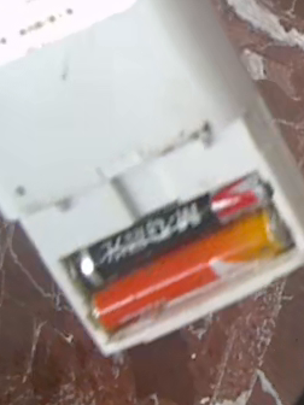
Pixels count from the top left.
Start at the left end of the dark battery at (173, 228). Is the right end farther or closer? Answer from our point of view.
closer
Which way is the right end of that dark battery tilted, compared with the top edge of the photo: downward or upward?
upward
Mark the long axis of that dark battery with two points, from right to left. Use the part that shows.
(266, 184) and (69, 278)
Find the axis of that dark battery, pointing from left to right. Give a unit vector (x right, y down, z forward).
[0.82, -0.34, -0.46]
